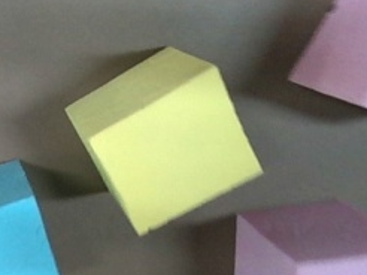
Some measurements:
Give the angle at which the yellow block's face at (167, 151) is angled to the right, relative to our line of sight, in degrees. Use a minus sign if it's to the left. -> 20
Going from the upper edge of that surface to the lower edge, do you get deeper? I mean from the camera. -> Yep
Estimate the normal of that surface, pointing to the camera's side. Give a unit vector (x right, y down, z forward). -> [0.34, 0.27, -0.90]
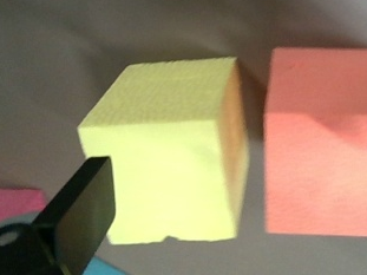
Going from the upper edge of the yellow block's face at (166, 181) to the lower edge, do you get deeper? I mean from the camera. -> Yep
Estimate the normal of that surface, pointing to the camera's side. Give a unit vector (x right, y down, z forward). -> [-0.21, 0.54, -0.81]
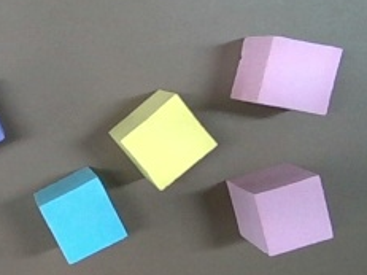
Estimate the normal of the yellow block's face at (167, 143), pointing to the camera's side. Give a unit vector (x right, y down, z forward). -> [0.28, 0.12, -0.95]
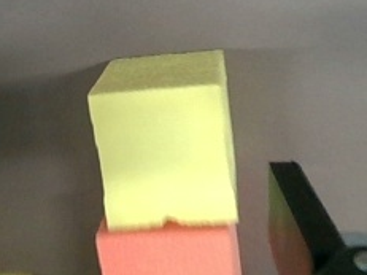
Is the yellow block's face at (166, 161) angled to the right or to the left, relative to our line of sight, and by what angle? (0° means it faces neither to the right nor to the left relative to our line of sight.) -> 3° left
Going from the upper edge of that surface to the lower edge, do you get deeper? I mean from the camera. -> Yep
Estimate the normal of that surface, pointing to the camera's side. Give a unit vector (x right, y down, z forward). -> [-0.03, 0.39, -0.92]
